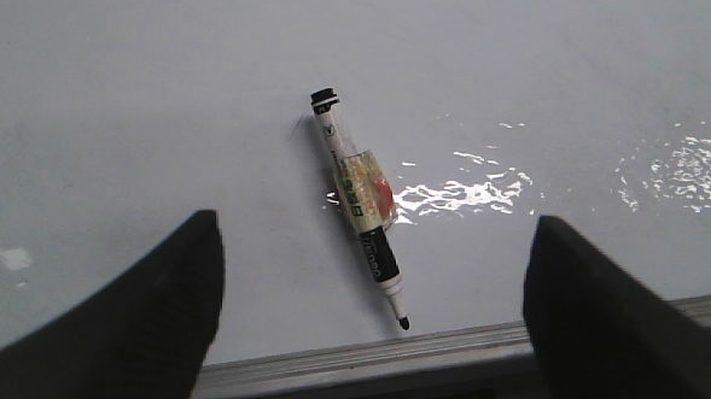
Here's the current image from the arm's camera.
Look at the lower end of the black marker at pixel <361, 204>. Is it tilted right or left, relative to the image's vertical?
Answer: Right
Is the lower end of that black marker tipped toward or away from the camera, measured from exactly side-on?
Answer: Away
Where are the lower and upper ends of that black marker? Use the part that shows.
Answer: <406, 328> and <320, 91>
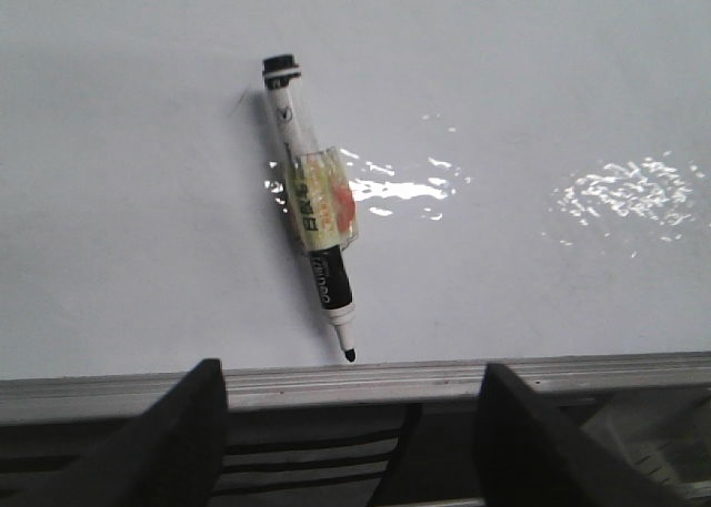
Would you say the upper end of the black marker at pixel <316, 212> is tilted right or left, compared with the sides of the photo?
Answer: Left
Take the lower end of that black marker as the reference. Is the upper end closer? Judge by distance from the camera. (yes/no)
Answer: Yes
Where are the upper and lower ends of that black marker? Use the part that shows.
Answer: <279, 55> and <351, 361>
